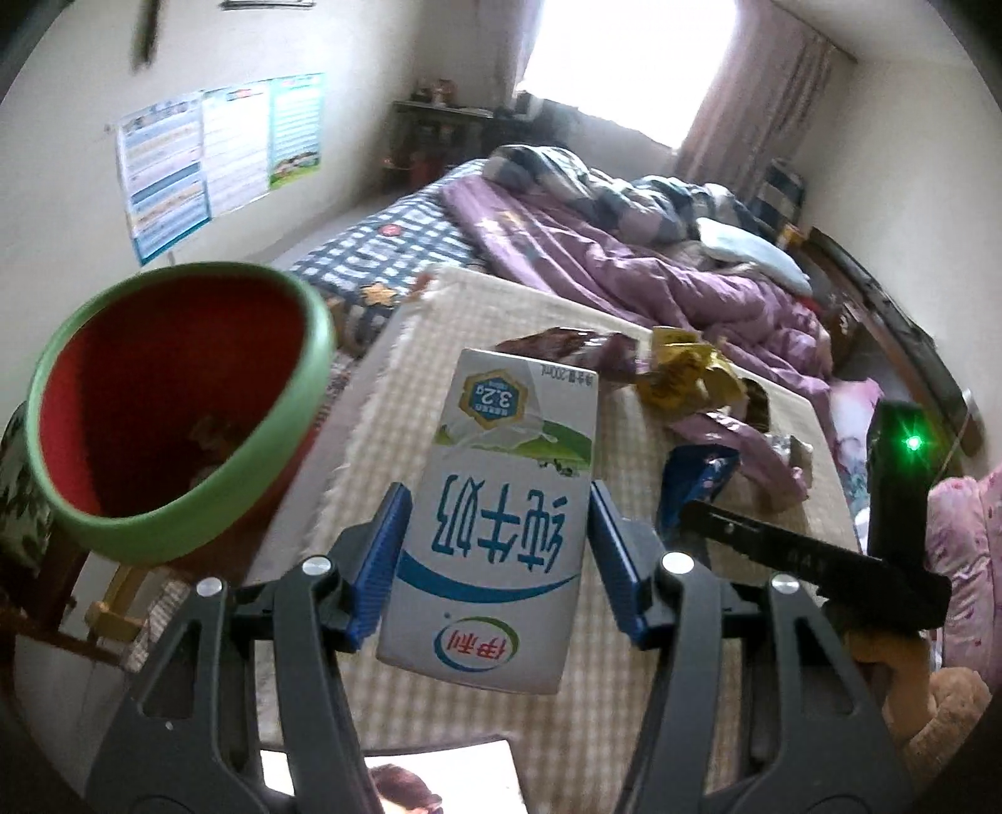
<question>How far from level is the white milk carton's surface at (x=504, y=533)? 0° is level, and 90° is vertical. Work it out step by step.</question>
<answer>Normal (right, down, forward): (0.03, -0.47, -0.88)
Up: (0.24, -0.62, -0.75)
Result: 16 deg.</answer>
